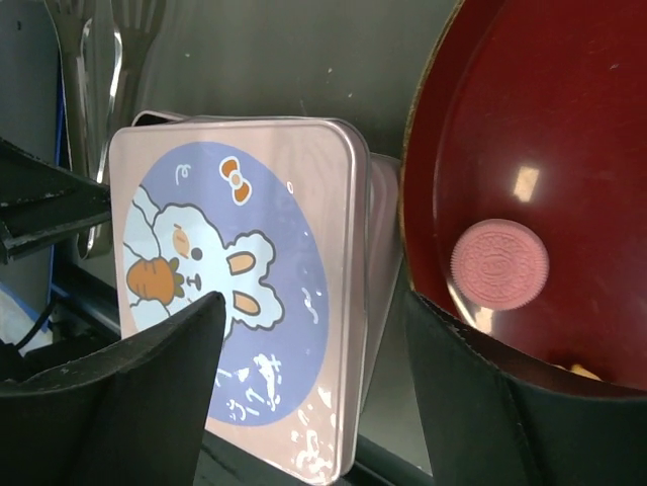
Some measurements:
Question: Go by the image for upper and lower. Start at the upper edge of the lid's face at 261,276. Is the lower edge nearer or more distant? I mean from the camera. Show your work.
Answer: Normal (right, down, forward): [-0.53, 0.13, -0.84]
Result: more distant

